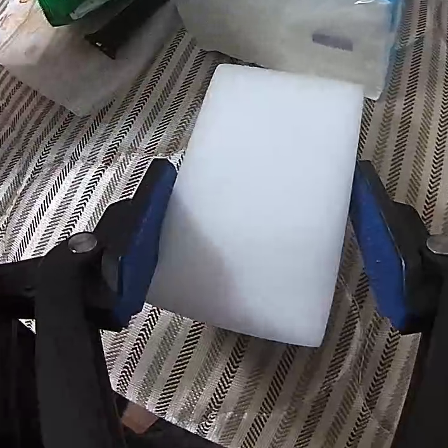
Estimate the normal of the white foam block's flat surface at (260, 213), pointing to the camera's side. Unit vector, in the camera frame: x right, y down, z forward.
x=-0.25, y=-0.21, z=-0.95
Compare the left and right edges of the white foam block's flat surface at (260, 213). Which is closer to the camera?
Right
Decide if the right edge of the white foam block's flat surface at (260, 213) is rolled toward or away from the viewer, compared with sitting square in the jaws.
Toward
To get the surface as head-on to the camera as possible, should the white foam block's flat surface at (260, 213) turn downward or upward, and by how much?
Turn it down by 13 degrees
